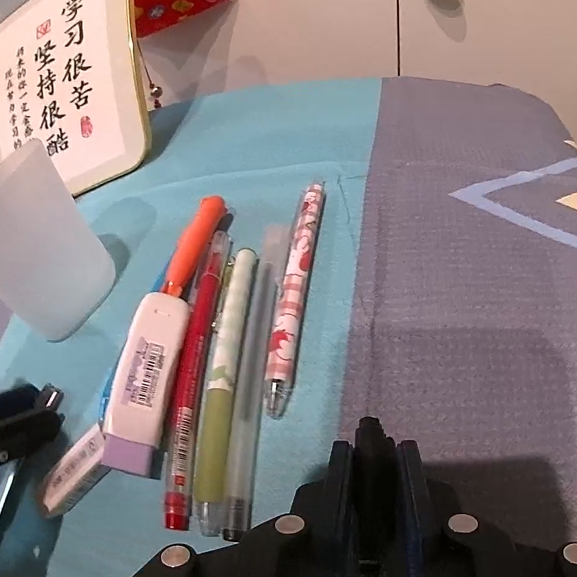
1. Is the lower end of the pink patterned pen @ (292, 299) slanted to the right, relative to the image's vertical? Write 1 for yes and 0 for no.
0
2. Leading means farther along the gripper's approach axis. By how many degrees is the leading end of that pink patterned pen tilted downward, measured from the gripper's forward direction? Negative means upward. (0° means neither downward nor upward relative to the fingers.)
-46
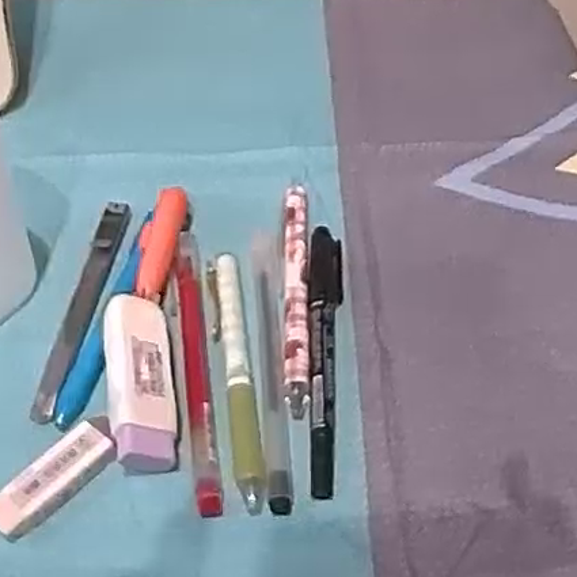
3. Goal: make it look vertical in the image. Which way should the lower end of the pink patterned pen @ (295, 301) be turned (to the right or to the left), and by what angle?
Turn it left by 1 deg.
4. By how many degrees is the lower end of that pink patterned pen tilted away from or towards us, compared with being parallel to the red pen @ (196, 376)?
Towards by 1 deg.
